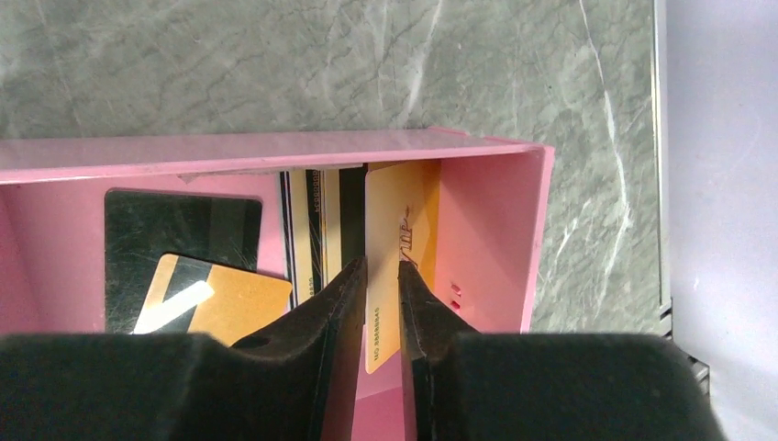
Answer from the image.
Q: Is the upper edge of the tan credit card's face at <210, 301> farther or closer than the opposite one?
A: Closer.
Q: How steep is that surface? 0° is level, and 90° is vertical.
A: 4°.
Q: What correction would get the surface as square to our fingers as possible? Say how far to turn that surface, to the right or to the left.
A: Turn it to the left by 25°.
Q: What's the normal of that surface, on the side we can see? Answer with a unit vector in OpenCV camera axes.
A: x=0.34, y=0.27, z=-0.90
